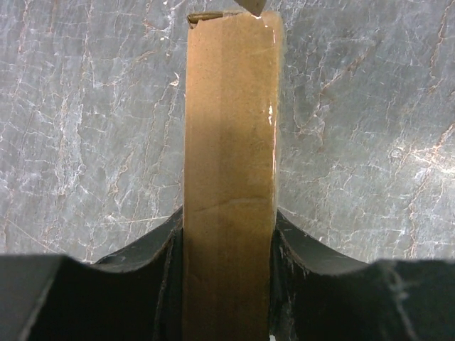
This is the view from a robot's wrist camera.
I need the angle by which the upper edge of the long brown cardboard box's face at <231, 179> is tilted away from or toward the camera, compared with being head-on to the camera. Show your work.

Normal (right, down, forward): (-0.10, 0.04, -0.99)
Result: toward the camera by 4 deg

